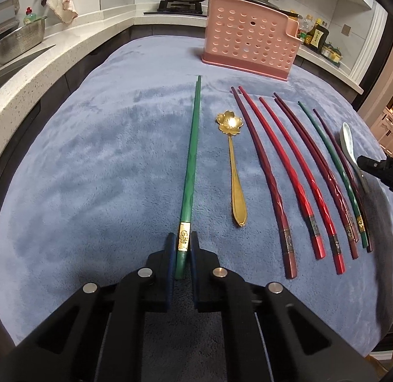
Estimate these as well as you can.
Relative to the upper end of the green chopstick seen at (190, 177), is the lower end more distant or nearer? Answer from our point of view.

nearer

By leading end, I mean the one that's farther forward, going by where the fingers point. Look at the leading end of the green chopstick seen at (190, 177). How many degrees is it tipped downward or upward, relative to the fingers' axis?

up by 46 degrees

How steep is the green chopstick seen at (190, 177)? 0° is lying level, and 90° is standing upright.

1 degree

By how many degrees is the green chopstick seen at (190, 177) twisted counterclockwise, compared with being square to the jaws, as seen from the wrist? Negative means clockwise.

-8

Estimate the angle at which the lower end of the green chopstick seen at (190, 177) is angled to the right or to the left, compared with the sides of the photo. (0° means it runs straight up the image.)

left by 6 degrees

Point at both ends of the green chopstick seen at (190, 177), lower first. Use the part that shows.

(179, 279) and (199, 75)

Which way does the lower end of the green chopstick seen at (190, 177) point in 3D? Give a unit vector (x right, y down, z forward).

x=-0.07, y=0.87, z=-0.49

